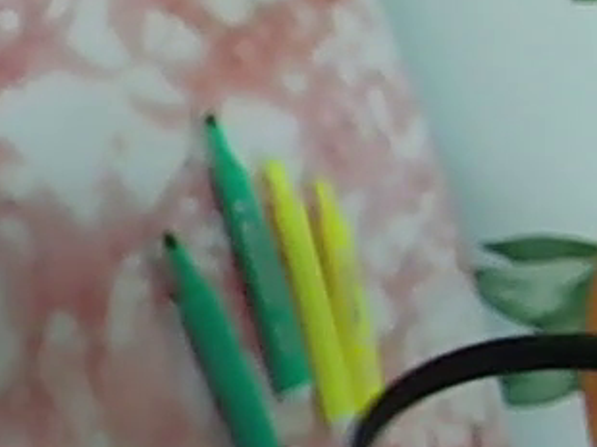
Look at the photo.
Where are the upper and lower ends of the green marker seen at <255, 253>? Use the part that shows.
<207, 117> and <296, 391>
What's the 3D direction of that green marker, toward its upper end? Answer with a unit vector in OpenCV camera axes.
(-0.36, -0.93, 0.06)
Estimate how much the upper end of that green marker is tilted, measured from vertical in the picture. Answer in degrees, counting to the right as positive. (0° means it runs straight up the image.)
-18
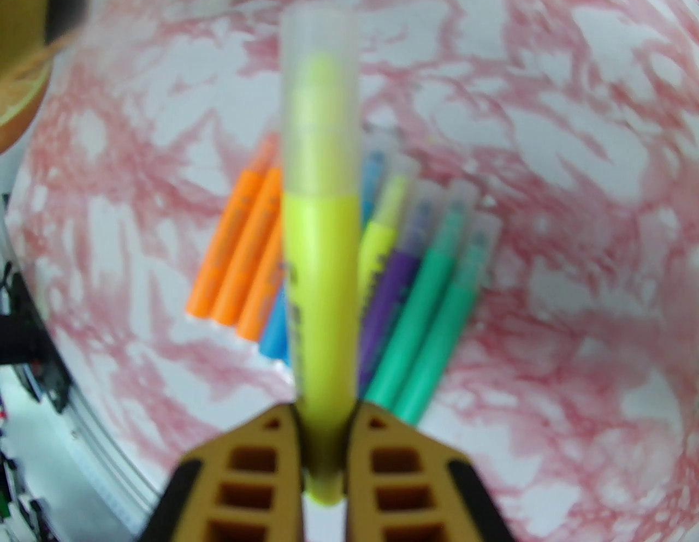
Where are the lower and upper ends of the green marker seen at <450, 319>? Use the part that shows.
<401, 420> and <490, 213>
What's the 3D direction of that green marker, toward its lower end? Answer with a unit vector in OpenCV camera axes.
(-0.38, 0.93, 0.05)
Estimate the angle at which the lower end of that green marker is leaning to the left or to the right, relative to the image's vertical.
23° to the left
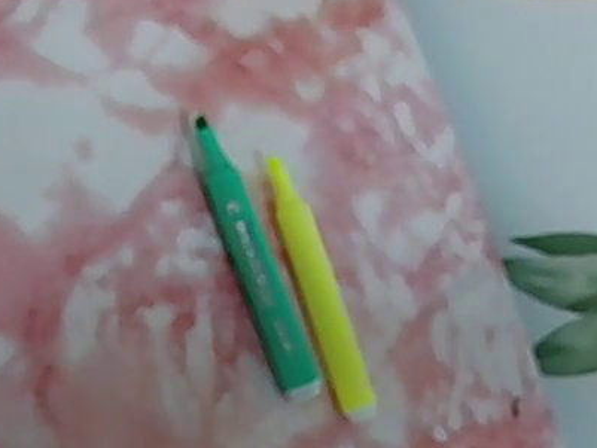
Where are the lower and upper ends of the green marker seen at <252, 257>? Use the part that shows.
<306, 398> and <198, 117>
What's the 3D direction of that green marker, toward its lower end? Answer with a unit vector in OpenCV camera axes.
(0.36, 0.93, -0.05)
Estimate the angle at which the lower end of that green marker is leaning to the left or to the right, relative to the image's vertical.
21° to the right
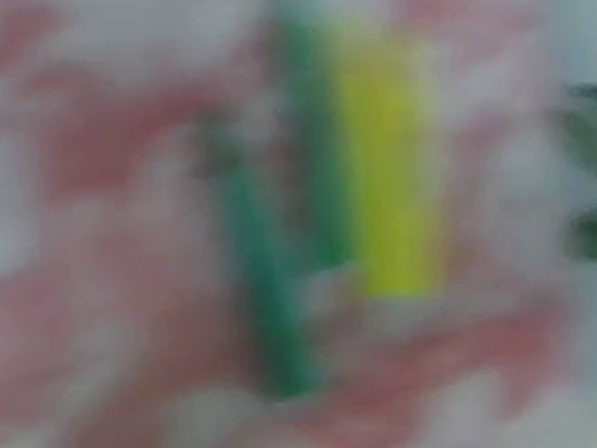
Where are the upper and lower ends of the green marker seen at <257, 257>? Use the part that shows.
<212, 114> and <299, 399>
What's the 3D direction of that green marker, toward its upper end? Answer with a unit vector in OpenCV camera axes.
(-0.32, -0.91, -0.26)
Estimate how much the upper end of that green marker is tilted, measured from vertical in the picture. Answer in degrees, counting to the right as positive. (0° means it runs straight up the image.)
-17
